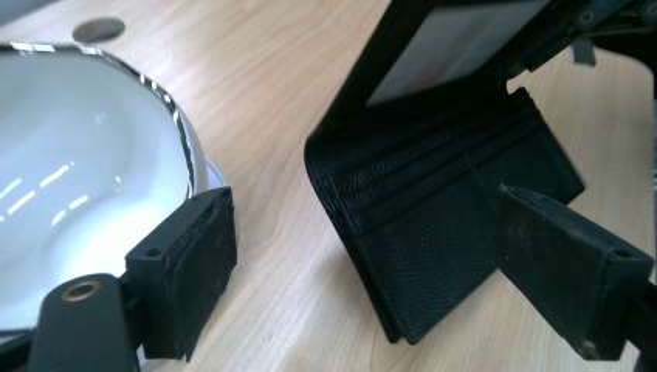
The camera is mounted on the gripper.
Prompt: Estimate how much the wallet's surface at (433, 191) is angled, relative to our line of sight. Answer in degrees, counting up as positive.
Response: 18

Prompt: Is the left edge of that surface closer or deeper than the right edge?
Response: closer

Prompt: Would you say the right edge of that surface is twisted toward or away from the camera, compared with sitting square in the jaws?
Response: away from the camera

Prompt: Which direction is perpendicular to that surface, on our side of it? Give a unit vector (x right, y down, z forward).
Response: (0.34, -0.26, -0.90)

